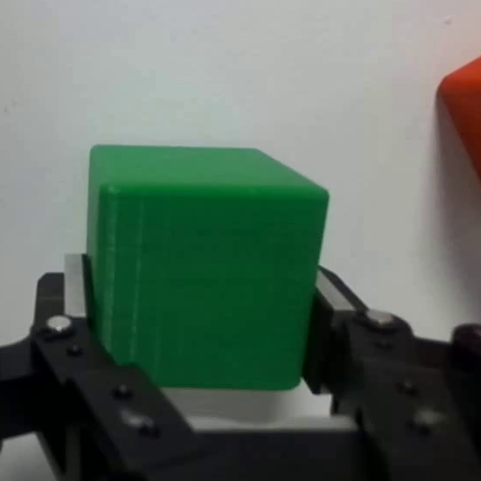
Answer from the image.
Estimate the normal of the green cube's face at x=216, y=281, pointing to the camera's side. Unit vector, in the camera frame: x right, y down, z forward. [0.26, 0.31, -0.91]
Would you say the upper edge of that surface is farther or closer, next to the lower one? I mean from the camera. closer
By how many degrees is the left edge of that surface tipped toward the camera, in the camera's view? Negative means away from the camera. 14
